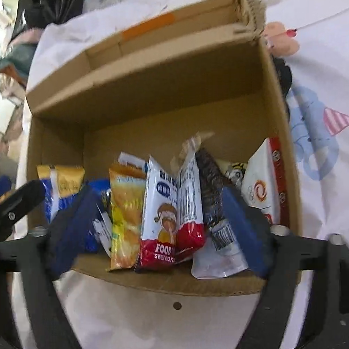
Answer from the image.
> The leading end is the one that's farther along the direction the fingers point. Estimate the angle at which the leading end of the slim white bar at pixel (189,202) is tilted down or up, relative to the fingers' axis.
up by 28°
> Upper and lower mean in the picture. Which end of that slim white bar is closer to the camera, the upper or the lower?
the lower end
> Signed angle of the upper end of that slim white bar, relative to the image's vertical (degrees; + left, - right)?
1
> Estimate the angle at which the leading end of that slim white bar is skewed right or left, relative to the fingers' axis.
right by 4°
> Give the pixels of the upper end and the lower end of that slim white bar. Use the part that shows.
(188,143) and (190,261)
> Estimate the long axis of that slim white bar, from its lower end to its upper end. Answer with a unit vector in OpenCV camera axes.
[0.02, -0.81, 0.59]
